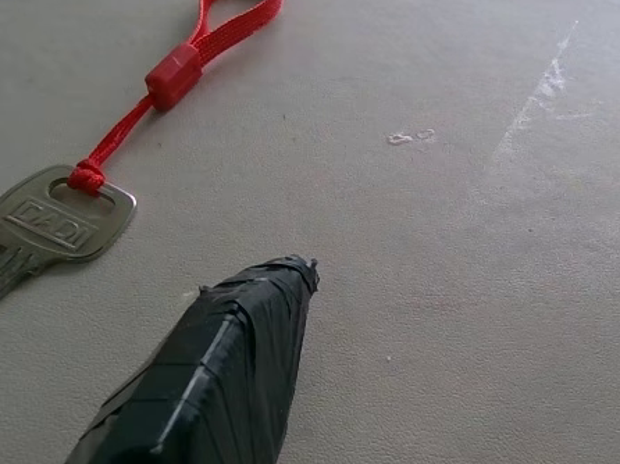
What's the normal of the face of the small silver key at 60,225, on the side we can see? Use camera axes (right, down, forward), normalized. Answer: (0.06, -0.62, -0.78)
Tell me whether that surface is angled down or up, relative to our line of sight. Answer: Up
